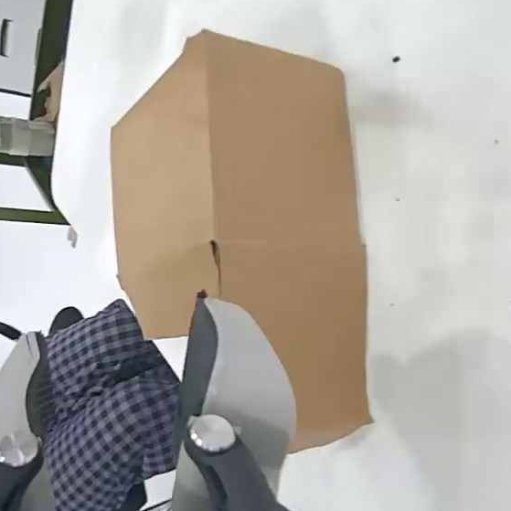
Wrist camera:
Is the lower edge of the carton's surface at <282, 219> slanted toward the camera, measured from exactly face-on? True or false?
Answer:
True.
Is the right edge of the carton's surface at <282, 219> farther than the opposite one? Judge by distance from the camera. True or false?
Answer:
True.
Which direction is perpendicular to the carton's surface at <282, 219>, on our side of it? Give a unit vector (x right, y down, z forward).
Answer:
[0.65, -0.15, -0.75]
